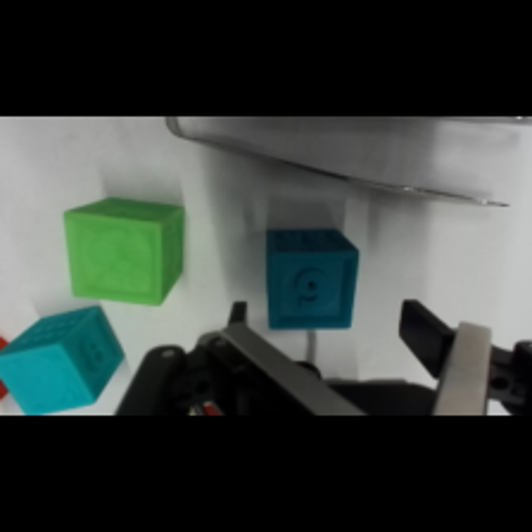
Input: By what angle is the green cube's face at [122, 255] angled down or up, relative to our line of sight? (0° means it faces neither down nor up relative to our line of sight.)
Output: 19° down.
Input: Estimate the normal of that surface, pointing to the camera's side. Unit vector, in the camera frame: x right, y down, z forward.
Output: x=0.01, y=0.33, z=-0.94
